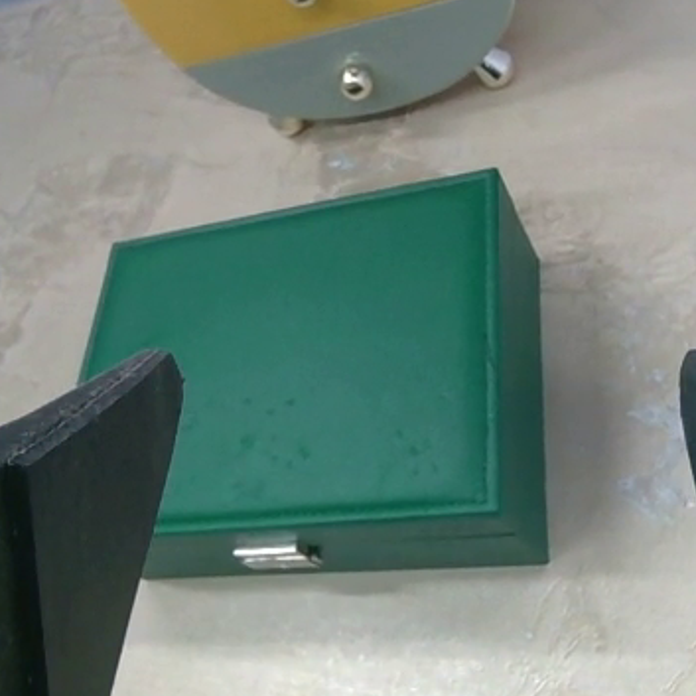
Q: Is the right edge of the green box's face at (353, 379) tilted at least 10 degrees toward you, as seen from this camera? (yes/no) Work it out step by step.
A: Normal (right, down, forward): x=-0.41, y=-0.43, z=-0.81
Result: Yes
